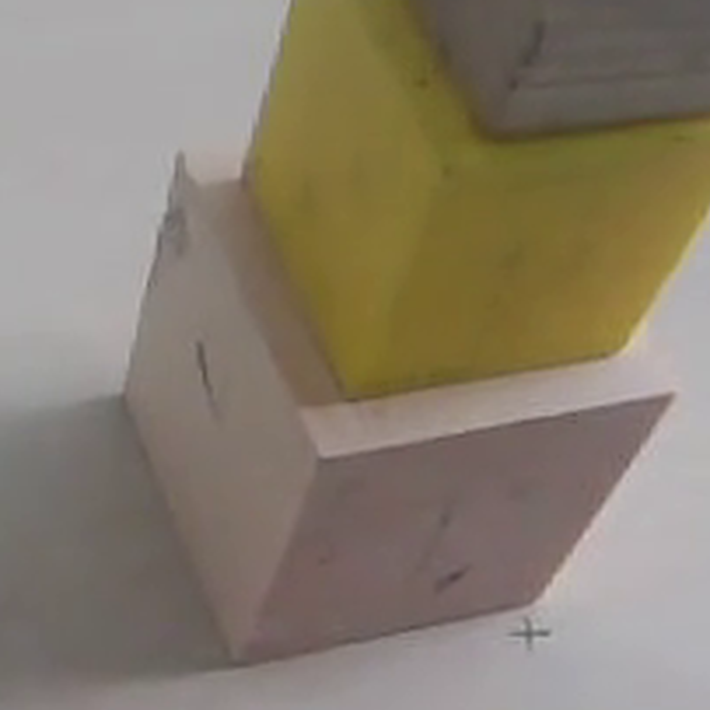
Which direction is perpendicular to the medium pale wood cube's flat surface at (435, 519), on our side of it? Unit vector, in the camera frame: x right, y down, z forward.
x=0.38, y=0.75, z=-0.54
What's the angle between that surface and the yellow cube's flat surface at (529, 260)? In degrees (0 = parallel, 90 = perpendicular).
1 degree.
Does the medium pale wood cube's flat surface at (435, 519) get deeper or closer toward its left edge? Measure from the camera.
Closer.
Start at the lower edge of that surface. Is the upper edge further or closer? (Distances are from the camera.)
Closer.
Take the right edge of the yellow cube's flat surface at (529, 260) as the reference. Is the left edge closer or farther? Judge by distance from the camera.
Closer.
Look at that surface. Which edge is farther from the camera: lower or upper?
Lower.
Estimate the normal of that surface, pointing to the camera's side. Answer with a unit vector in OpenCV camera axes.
x=0.37, y=0.75, z=-0.54
